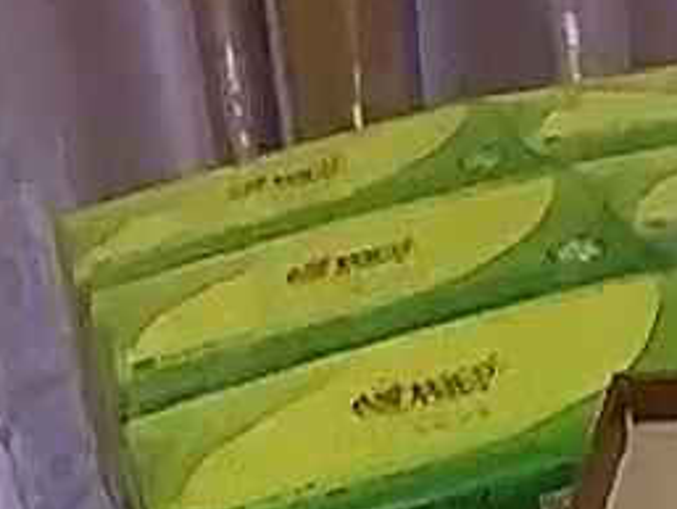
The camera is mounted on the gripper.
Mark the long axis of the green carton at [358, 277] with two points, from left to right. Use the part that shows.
[92, 366] and [630, 203]
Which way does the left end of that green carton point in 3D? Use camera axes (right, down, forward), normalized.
x=-0.94, y=0.25, z=-0.22
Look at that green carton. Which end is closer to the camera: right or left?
The left end.
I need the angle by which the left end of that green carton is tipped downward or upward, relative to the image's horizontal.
Downward by 17°.
